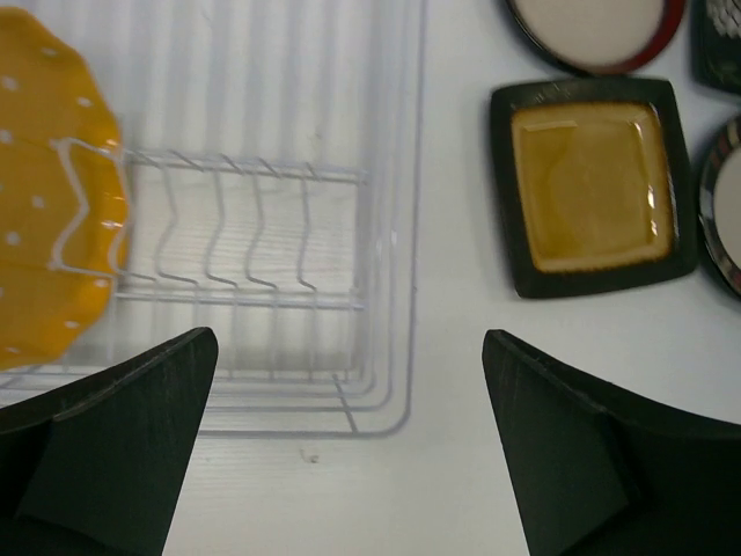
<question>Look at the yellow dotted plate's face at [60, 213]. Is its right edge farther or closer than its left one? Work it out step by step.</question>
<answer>Normal (right, down, forward): [1.00, 0.02, -0.07]
Result: farther</answer>
